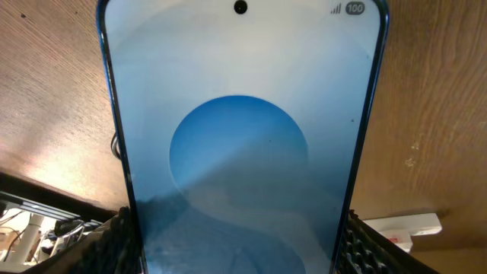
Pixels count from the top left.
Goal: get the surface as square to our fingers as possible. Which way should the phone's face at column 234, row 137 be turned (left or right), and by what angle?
Turn it 2° right.
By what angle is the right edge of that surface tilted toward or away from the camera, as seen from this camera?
4° toward.
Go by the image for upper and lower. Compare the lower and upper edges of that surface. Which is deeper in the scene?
Lower.
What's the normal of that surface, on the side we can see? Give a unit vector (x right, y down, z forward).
(-0.03, 0.36, -0.93)
